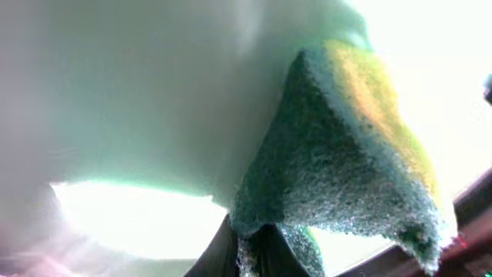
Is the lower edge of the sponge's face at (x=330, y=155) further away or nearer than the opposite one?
further away

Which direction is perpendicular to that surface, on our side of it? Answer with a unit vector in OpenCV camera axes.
[-0.10, 0.35, -0.93]

